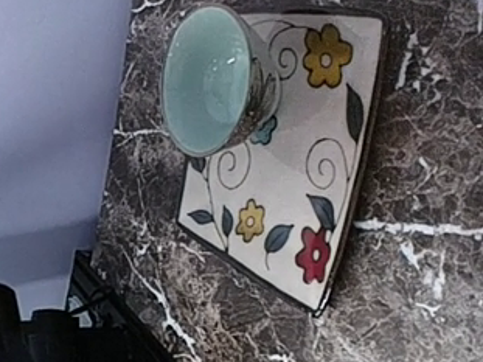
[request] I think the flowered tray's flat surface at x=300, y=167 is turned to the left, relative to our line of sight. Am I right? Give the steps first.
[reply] Normal (right, down, forward): x=-0.78, y=-0.11, z=-0.61
Result: yep
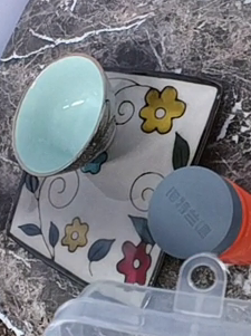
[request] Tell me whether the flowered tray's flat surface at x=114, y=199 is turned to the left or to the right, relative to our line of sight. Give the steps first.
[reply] Normal (right, down, forward): x=-0.58, y=-0.27, z=-0.76
Result: to the left
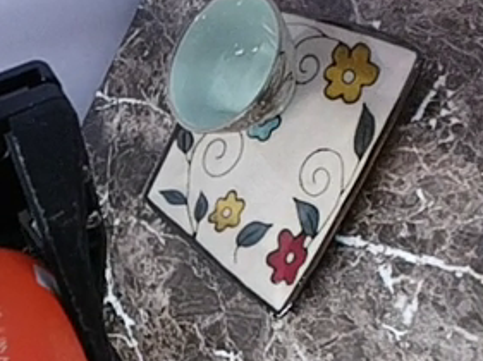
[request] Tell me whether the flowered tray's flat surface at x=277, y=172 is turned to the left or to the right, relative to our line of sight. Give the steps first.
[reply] Normal (right, down, forward): x=-0.64, y=-0.34, z=-0.69
Result: to the left
